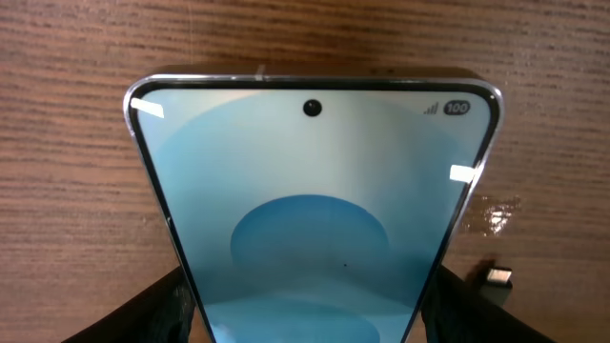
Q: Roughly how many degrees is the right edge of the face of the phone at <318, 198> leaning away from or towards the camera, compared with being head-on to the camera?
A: 3 deg away
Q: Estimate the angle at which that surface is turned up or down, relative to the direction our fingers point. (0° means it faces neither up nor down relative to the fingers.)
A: 6 deg down
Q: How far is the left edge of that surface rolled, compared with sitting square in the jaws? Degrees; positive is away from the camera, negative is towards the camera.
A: -1
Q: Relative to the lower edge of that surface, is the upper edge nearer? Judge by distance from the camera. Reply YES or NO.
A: YES
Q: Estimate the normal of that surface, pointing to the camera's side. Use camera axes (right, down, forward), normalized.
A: x=0.01, y=0.52, z=-0.85
